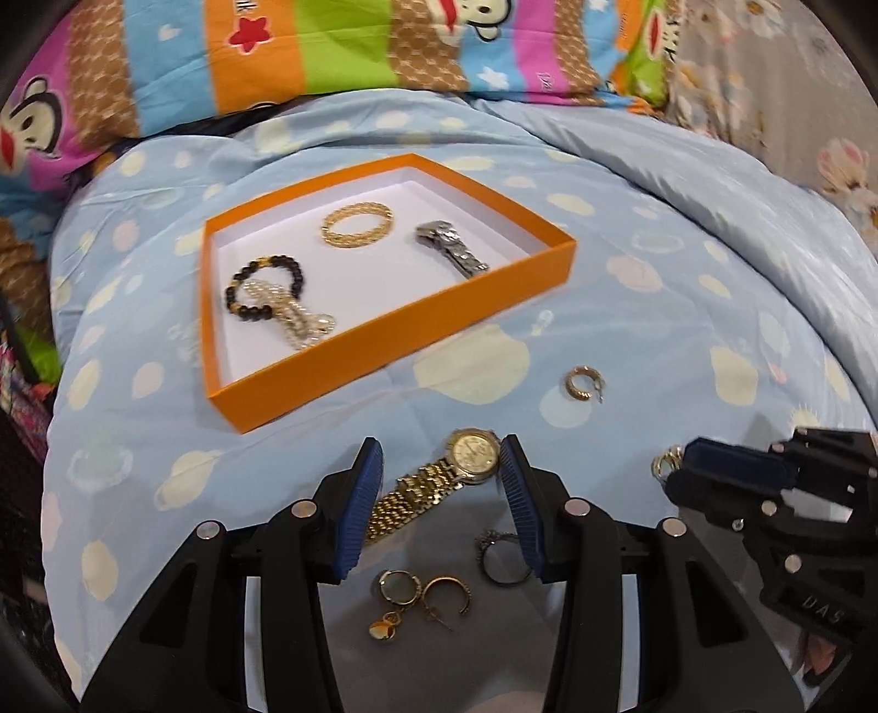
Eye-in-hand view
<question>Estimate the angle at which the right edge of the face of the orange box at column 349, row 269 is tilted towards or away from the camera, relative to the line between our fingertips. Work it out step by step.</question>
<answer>Normal (right, down, forward): x=0.01, y=-0.62, z=-0.78
Line between the fingertips: x=1.00, y=0.01, z=0.01
Result: 0°</answer>
